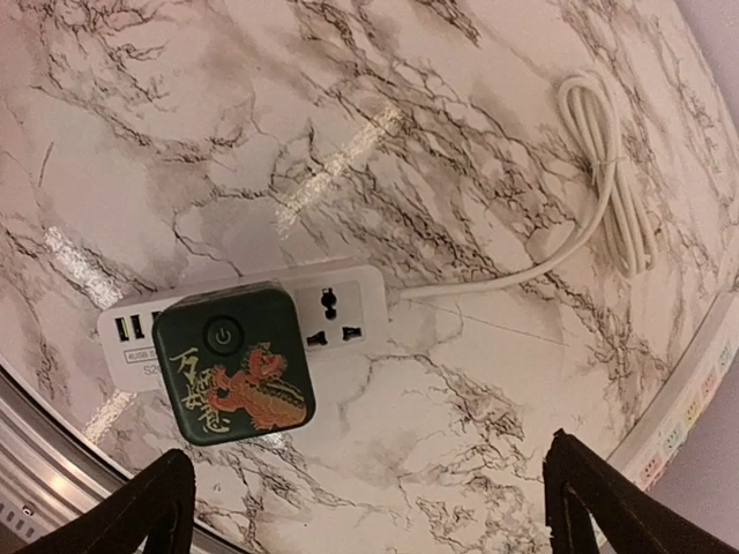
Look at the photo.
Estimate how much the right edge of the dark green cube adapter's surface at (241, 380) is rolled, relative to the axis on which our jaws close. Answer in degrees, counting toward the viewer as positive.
-15
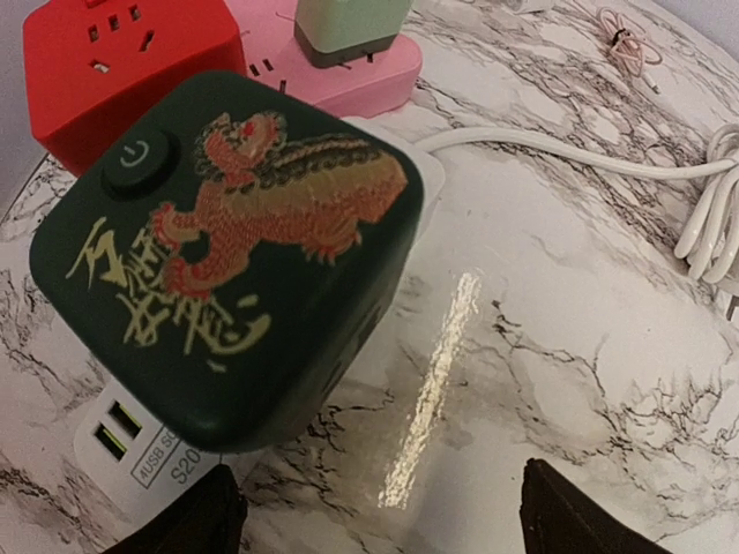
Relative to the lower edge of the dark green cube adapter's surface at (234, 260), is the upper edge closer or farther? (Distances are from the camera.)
Farther
